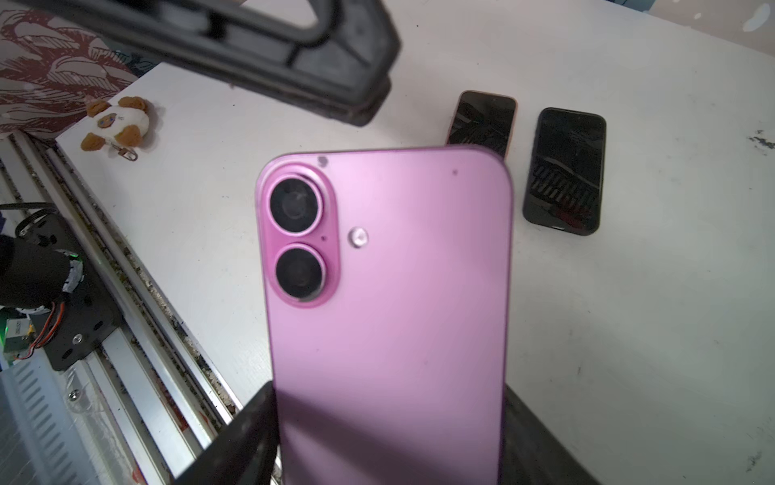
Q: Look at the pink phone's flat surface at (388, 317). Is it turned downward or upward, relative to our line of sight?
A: downward
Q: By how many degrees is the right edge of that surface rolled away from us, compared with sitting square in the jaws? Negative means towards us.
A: -5
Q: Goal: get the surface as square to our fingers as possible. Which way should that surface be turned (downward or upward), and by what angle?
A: turn it 17° downward
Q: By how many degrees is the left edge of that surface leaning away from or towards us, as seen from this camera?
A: 5° away from us
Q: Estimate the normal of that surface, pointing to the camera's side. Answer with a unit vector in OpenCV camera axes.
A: (-0.08, 0.18, -0.98)
